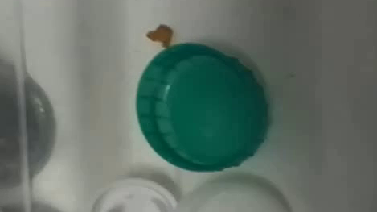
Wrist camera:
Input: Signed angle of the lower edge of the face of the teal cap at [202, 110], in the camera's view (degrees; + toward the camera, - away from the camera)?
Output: 2
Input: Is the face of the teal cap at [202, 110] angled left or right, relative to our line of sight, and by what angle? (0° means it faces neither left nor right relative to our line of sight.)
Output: 31 deg left
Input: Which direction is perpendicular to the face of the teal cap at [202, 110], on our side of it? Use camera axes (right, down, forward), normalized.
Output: x=-0.53, y=-0.04, z=-0.85
